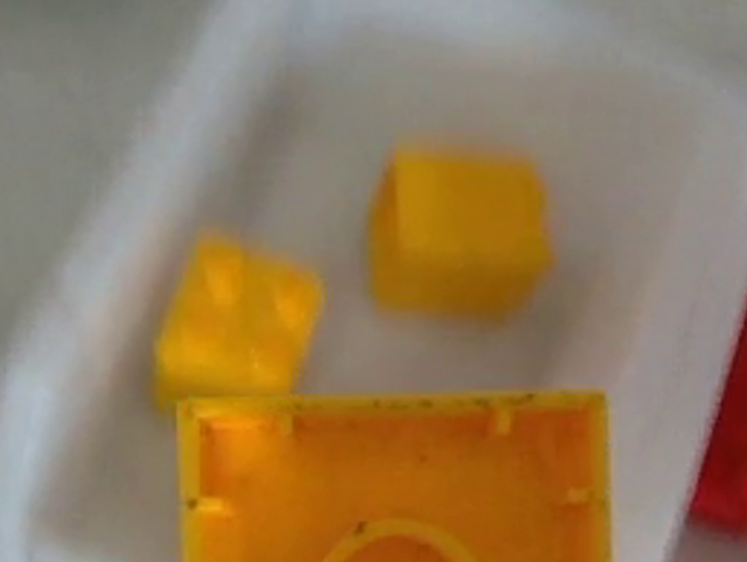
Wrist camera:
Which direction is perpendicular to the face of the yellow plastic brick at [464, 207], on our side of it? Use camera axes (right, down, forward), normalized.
(0.16, -0.42, -0.90)
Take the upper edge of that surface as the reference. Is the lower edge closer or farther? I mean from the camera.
Closer
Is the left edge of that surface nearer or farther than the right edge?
Nearer
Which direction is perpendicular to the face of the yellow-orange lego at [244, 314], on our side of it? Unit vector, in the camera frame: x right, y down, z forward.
(0.31, -0.42, -0.85)
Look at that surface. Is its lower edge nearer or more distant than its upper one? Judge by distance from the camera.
Nearer
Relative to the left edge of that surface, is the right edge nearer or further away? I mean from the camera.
Further away
